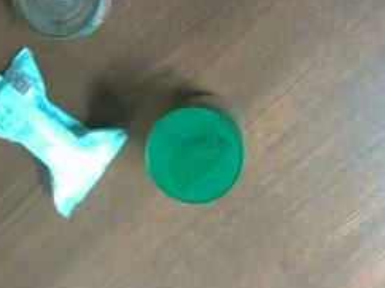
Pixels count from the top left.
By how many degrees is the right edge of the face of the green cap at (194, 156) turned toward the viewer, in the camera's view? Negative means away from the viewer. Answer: 6
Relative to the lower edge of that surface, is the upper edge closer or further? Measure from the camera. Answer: closer
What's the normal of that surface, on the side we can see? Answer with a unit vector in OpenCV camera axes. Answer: x=-0.11, y=0.18, z=-0.98
